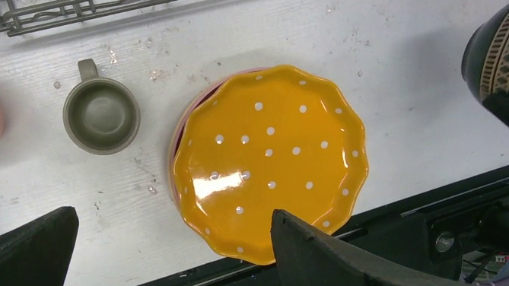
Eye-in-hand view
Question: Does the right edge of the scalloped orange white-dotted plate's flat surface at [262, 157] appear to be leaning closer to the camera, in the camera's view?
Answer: No

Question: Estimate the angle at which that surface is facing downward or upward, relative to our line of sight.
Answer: Down by 11°

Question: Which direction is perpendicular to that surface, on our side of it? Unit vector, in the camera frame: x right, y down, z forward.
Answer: x=0.31, y=0.14, z=-0.94

